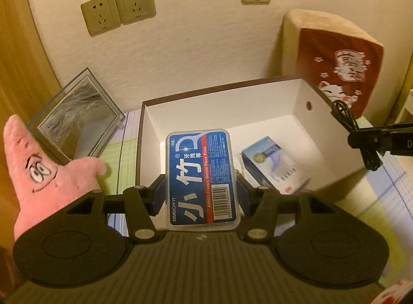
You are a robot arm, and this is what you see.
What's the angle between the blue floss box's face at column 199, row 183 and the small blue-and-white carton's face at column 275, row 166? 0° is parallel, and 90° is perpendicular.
13°
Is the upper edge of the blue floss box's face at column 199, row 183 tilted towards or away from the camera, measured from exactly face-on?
away from the camera
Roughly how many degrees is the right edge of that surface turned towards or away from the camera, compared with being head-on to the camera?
towards the camera by 3°
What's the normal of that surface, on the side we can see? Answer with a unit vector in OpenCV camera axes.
x=-0.02, y=-0.43, z=-0.90
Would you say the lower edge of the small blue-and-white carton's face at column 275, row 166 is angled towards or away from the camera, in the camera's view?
towards the camera
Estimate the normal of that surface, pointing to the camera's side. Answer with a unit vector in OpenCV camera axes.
x=-0.10, y=-0.62, z=-0.78
